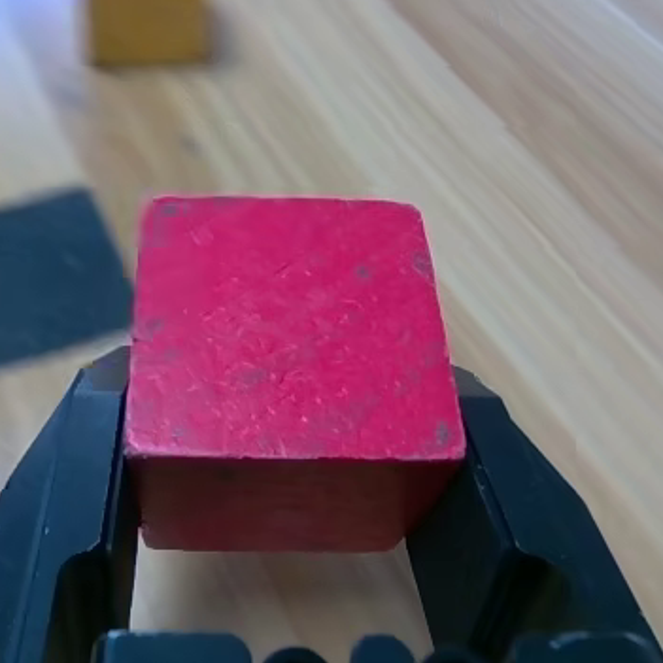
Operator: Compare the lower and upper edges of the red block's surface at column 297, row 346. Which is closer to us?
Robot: lower
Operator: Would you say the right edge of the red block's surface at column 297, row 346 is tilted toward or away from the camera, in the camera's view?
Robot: away
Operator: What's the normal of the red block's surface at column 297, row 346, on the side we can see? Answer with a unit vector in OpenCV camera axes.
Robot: [0.21, -0.52, -0.83]
